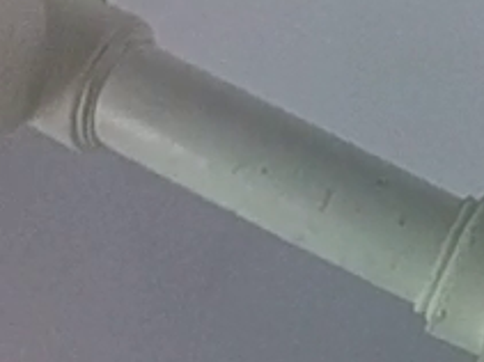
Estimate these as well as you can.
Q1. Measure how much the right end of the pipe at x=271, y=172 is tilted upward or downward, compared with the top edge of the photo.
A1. 27° down.

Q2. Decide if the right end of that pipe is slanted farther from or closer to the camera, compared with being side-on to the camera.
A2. Closer.

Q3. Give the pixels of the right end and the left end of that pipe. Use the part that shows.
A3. x=442, y=259 and x=102, y=82

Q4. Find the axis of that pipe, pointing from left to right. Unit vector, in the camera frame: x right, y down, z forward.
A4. (0.85, 0.44, -0.27)

